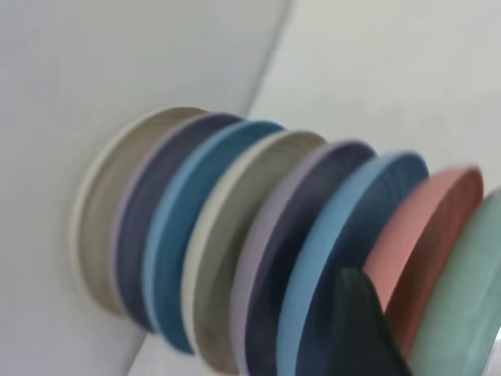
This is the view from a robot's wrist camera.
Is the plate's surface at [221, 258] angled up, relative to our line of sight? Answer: no
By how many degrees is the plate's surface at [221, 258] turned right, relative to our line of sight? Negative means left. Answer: 52
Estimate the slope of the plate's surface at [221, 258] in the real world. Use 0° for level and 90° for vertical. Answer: 83°
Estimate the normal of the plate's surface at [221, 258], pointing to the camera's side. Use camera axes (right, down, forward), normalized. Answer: x=0.79, y=0.17, z=-0.58
